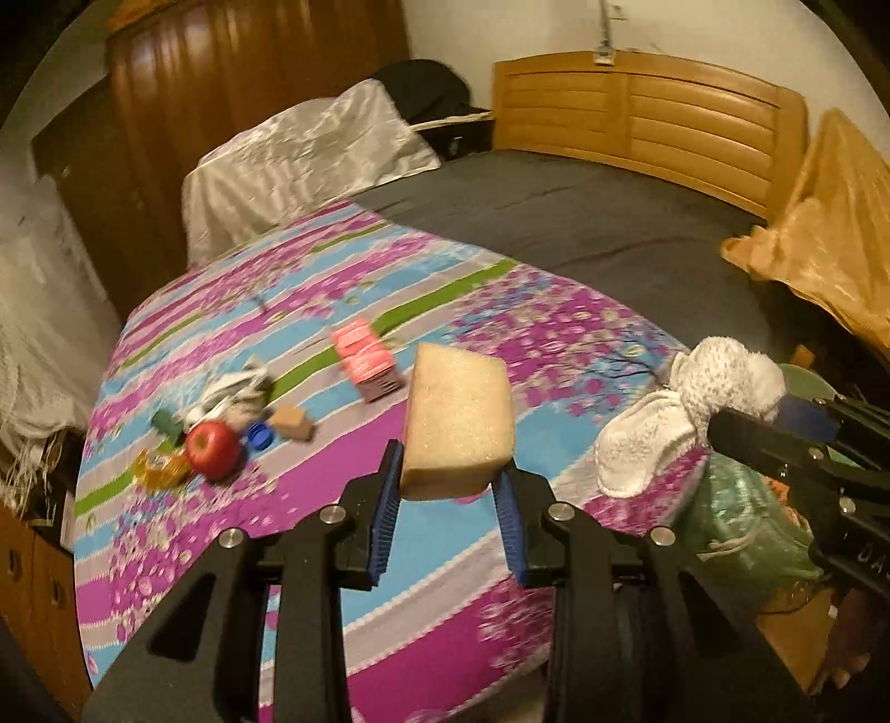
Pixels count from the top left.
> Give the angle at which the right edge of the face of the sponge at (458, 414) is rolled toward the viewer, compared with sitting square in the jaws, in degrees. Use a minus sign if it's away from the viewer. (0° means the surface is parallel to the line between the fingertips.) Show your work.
Normal (right, down, forward): x=0.12, y=-0.55, z=-0.83
Line between the fingertips: x=1.00, y=0.01, z=0.00
Result: -6
